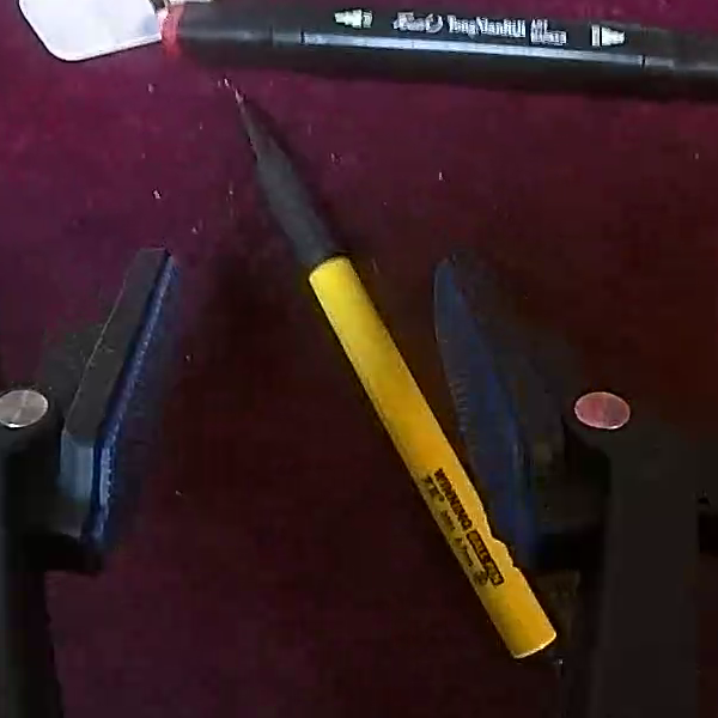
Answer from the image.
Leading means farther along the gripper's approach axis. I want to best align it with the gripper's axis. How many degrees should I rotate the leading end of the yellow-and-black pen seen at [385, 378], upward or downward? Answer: Turn it 34 deg downward.
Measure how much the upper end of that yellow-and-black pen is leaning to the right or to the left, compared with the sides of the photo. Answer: 28 deg to the left.
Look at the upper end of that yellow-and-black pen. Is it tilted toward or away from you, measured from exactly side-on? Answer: Away from me.
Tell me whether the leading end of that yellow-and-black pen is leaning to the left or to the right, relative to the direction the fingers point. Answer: To the left.
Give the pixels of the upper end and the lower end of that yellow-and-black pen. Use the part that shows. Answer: [237, 95] and [538, 650]
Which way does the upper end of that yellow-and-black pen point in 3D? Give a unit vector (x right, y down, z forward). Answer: [-0.44, -0.86, 0.26]
